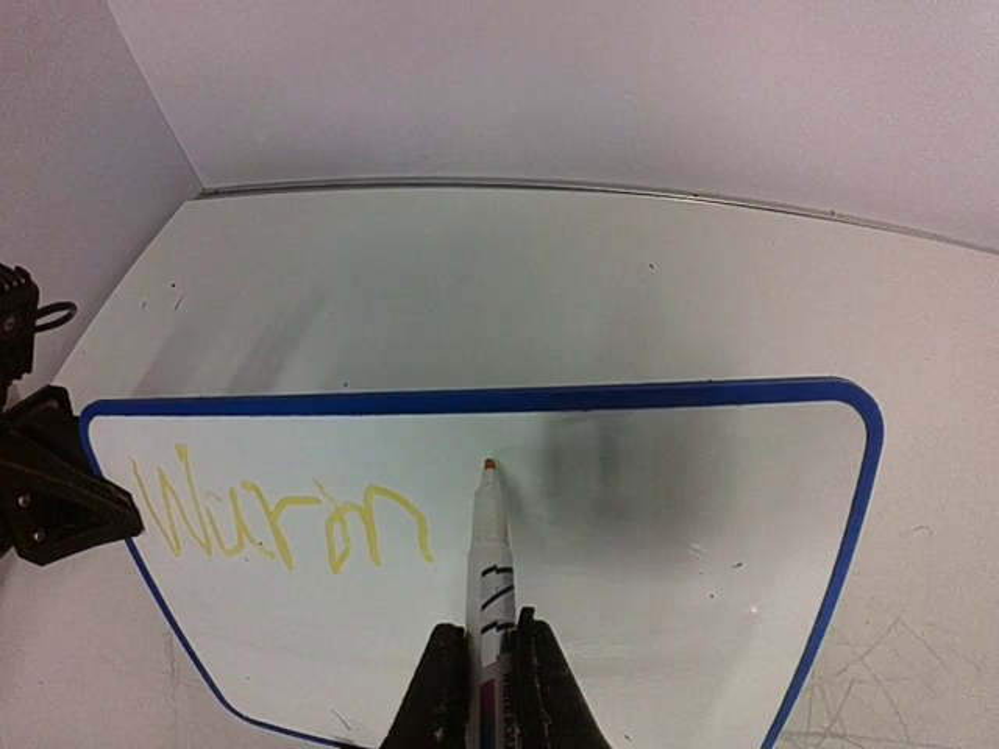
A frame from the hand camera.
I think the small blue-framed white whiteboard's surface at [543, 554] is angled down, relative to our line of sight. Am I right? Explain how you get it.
Normal (right, down, forward): x=-0.16, y=0.36, z=-0.92
Result: yes

